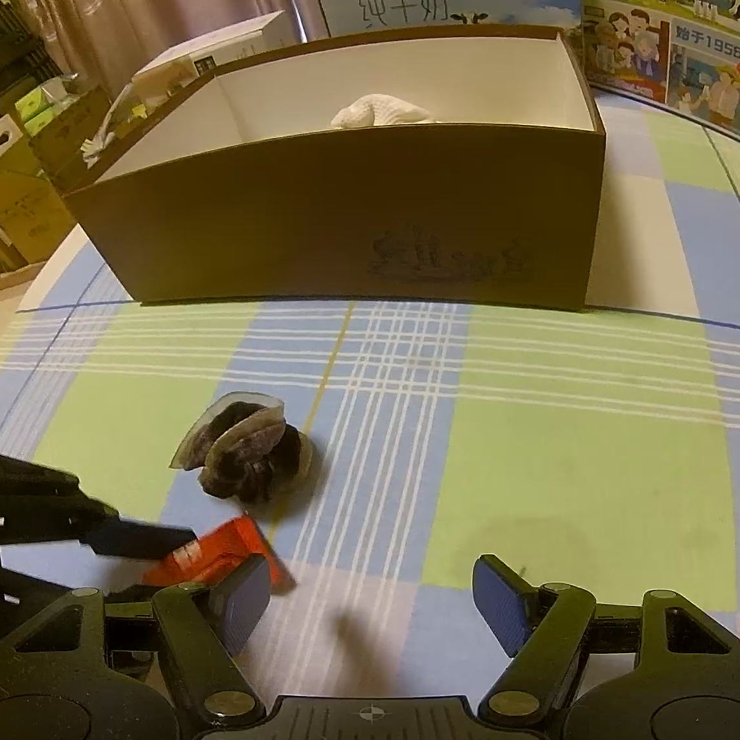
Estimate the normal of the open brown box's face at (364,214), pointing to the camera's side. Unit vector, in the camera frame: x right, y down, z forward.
[-0.23, 0.80, -0.56]

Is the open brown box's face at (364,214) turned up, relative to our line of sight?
no

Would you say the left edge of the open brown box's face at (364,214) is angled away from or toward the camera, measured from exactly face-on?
away

